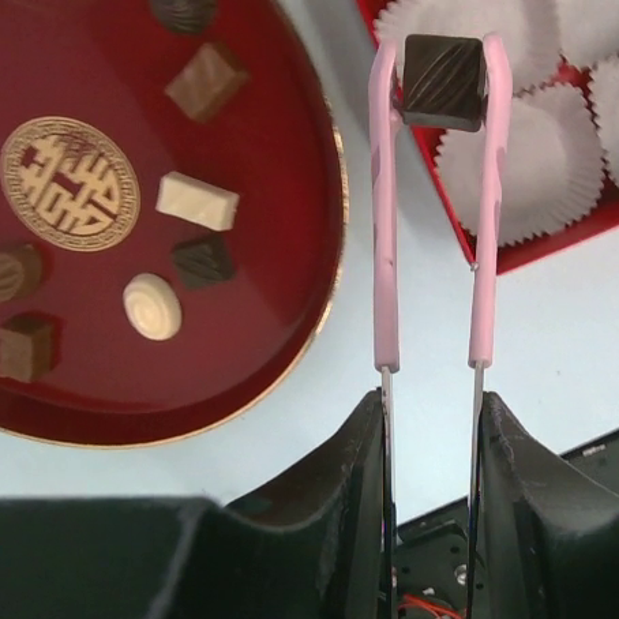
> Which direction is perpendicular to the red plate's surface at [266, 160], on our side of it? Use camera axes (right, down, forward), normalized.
[-0.21, 0.34, -0.91]
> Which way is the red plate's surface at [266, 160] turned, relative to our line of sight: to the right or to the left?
To the left.
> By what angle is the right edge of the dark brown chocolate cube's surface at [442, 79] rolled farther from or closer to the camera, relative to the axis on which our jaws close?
8° closer to the camera.
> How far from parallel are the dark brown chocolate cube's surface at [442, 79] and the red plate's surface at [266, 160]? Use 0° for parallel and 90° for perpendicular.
8°.
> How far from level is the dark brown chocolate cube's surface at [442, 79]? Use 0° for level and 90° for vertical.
9°.
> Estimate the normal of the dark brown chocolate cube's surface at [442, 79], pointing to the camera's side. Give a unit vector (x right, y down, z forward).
[-0.35, 0.32, -0.88]
